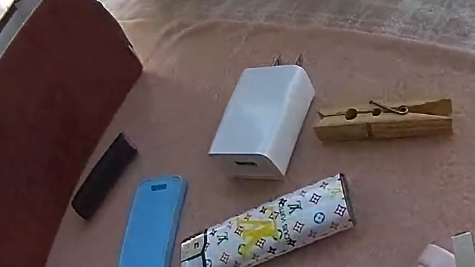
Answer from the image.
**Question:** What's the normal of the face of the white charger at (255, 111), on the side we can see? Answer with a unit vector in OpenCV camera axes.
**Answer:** (-0.47, -0.53, -0.71)

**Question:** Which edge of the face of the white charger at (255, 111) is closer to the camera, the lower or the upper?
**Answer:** Lower

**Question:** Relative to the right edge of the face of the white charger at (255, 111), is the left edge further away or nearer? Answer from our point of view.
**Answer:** Further away

